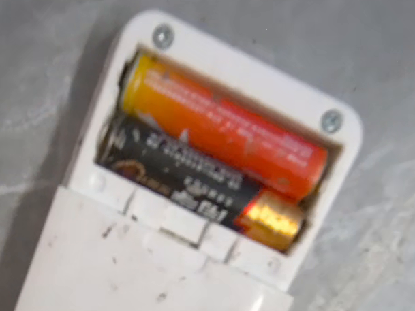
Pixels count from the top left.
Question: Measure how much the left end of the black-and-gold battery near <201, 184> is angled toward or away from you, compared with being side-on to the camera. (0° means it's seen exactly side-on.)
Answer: Toward by 7 degrees.

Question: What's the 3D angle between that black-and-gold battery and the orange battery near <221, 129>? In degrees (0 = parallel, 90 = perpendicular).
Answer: 2 degrees.

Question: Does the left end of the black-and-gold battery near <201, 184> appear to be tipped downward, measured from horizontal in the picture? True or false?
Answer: False.

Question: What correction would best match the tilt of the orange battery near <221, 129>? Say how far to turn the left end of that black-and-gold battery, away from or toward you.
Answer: Turn it away from me by 2 degrees.

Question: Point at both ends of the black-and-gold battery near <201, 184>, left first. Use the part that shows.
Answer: <106, 135> and <297, 233>

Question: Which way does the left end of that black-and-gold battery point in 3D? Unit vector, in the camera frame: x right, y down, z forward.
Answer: (-0.89, -0.44, -0.11)

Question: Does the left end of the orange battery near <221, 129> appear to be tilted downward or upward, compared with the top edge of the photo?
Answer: Up.

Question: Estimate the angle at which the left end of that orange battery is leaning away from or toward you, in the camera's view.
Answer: Toward by 4 degrees.

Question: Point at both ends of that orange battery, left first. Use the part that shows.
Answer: <126, 77> and <318, 183>

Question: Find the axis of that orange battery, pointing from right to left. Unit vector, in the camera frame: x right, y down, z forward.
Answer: (-0.88, -0.46, -0.07)

